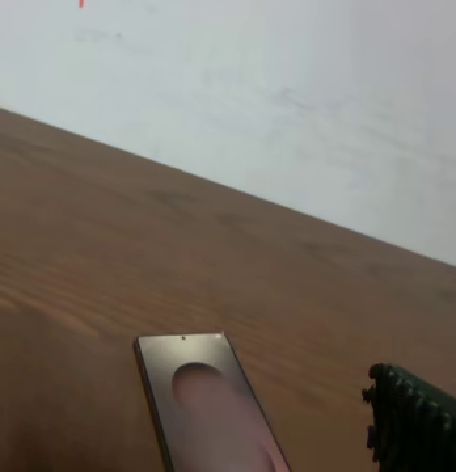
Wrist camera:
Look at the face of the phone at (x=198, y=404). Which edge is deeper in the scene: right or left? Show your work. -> Normal (right, down, forward): x=0.34, y=-0.80, z=-0.49
Result: Right
